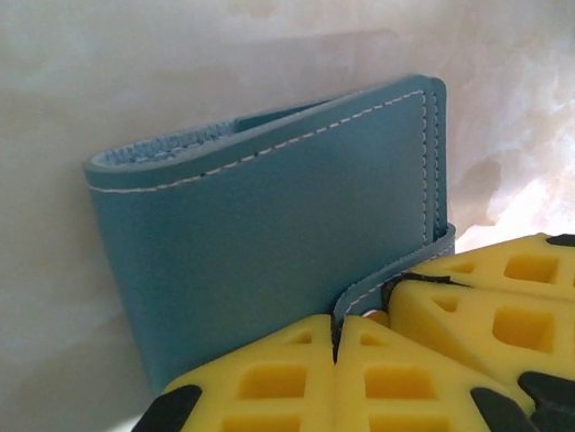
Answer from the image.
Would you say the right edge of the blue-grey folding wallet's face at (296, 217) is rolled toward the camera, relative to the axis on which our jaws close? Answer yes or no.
No.
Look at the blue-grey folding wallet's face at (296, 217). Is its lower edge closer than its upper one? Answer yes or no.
No.
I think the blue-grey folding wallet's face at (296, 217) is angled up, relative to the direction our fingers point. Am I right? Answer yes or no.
Yes.
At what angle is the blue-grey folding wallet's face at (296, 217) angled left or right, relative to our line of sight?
35 deg right.
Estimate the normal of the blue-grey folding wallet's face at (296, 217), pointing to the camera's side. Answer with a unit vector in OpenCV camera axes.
[0.53, 0.28, -0.80]
